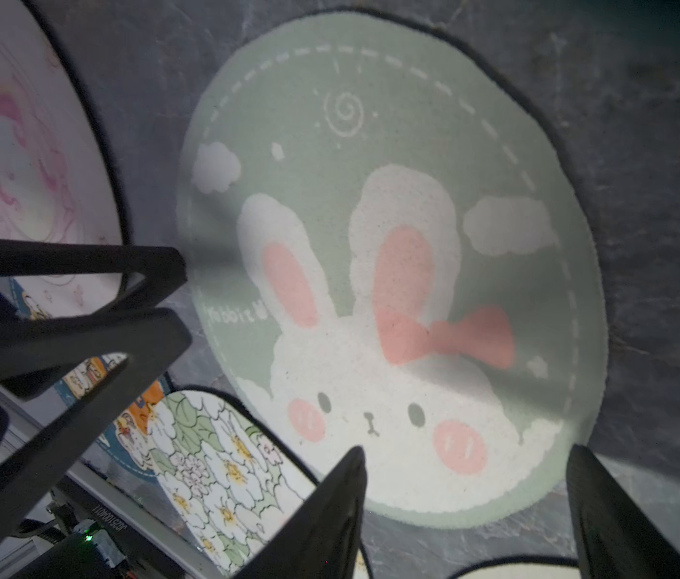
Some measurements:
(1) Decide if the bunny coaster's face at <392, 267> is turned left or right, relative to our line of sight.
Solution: Left
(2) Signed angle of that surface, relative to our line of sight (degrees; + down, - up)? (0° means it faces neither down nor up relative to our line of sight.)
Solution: 18
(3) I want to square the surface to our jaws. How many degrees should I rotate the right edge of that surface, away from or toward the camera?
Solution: Turn it away from the camera by 20 deg
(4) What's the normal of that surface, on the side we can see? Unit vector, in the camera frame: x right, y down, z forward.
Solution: (-0.64, 0.31, -0.70)
